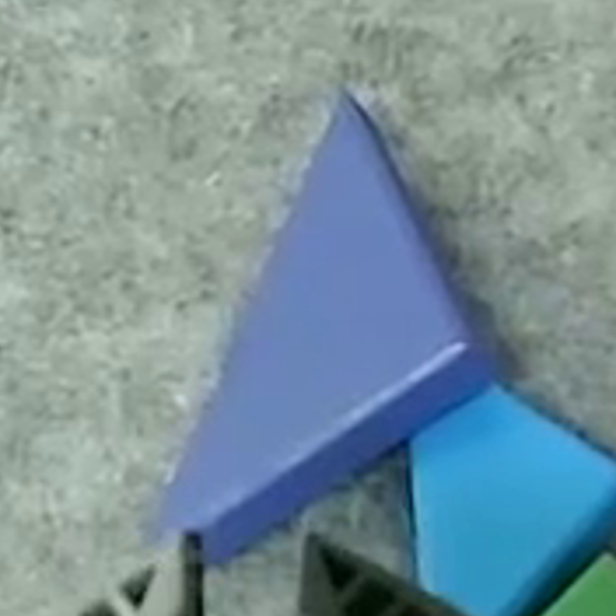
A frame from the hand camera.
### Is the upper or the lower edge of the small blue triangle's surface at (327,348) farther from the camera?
Upper

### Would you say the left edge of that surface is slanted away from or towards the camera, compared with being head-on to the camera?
Away

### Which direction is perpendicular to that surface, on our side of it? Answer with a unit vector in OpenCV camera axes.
x=-0.35, y=-0.50, z=-0.79

